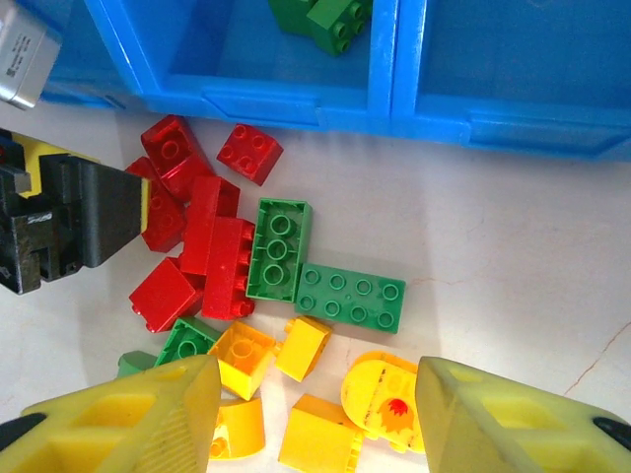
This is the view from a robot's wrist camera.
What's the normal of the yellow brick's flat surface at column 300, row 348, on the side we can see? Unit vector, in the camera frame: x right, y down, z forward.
x=-0.20, y=-0.13, z=-0.97

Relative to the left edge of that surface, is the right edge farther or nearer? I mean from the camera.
nearer

